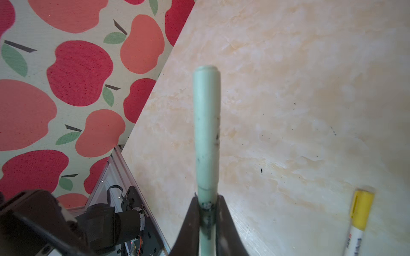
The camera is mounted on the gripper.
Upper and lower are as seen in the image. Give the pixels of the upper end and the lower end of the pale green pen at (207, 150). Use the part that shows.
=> (206, 65) and (208, 255)
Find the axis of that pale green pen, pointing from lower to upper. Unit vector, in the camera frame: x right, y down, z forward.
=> [-0.02, -0.93, -0.37]
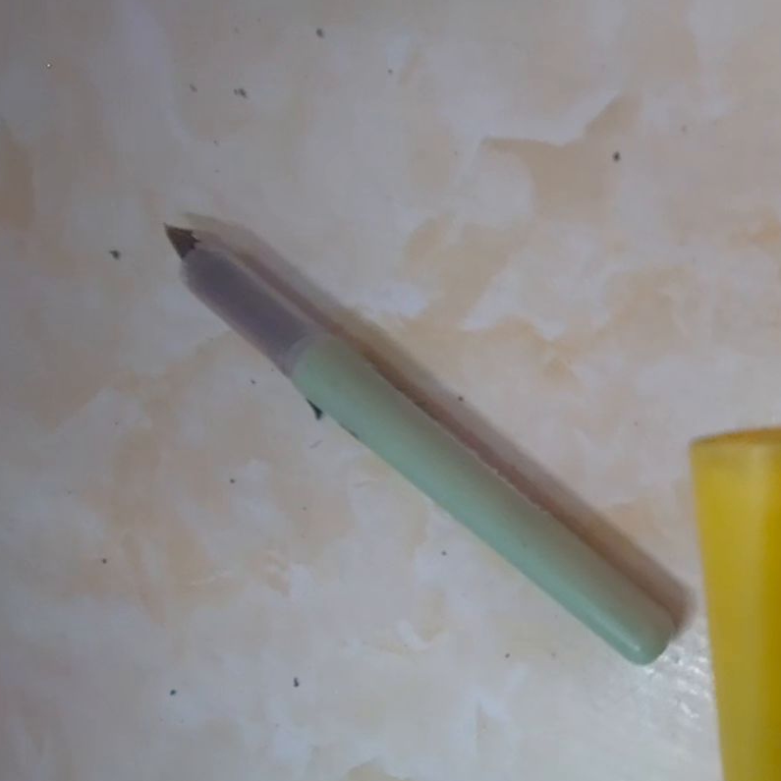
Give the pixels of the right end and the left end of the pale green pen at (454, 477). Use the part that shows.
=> (662, 650) and (162, 233)
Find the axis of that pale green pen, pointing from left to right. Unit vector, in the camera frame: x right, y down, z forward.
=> [0.62, 0.52, -0.59]
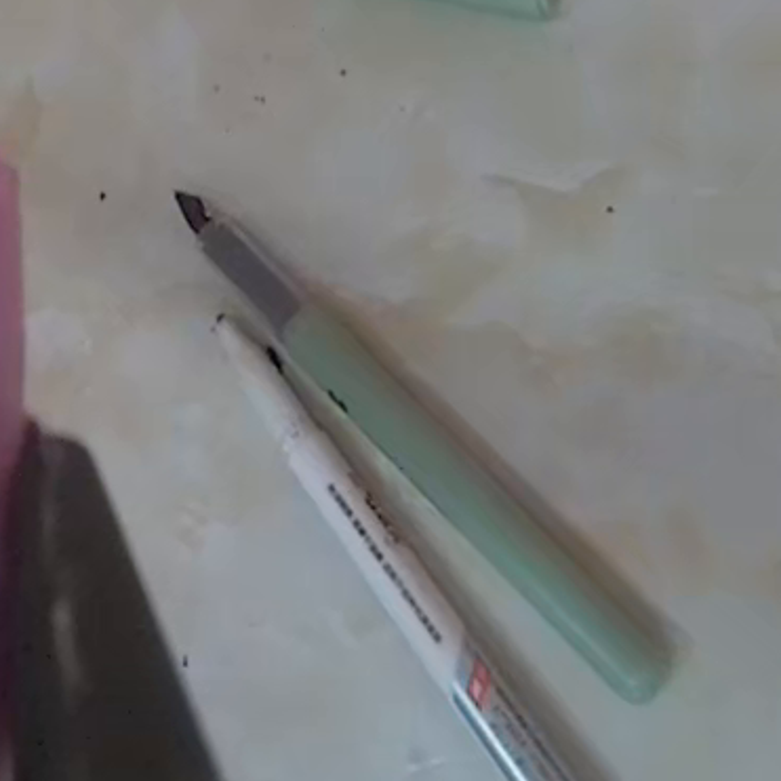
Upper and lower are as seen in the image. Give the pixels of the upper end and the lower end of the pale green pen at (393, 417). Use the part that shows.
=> (176, 196) and (659, 687)
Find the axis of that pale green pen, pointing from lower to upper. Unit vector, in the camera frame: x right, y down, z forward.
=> [-0.70, -0.63, 0.33]
